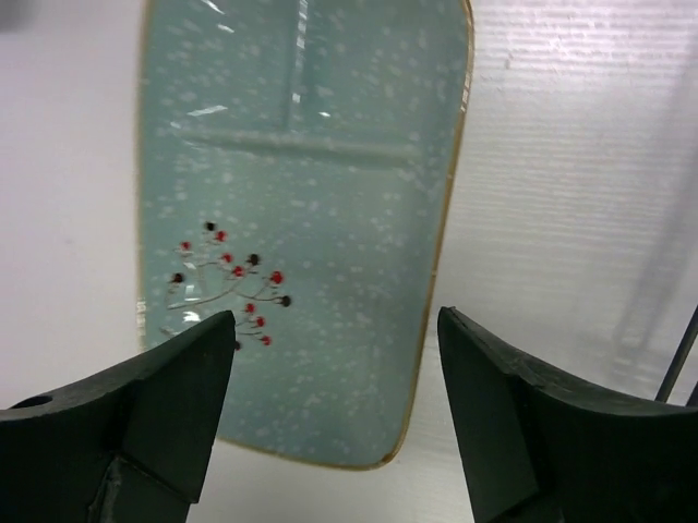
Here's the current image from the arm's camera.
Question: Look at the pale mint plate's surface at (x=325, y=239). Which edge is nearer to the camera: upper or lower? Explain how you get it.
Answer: Normal (right, down, forward): (-0.18, 0.20, -0.96)
Result: the upper edge

